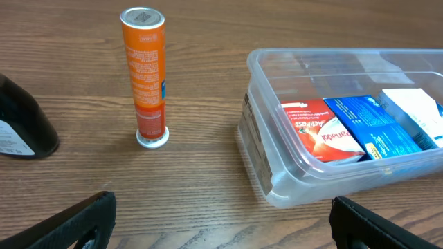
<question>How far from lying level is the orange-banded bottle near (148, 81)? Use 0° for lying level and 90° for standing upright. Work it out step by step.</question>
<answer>Ends: upper (143, 7); lower (153, 148)
Axis, lower to upper (right, down, forward): [0.20, -0.60, -0.77]
Up: [0.17, -0.61, -0.77]
Result: 88°</answer>
